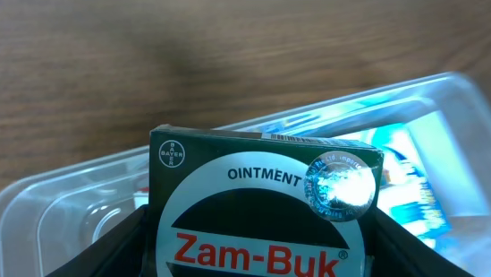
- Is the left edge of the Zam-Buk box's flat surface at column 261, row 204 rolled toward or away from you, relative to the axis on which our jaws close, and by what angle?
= away by 5°
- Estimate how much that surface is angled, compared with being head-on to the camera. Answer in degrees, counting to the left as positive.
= 3
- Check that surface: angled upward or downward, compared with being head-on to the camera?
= down
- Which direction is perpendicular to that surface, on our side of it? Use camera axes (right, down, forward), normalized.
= [-0.10, 0.10, -0.99]
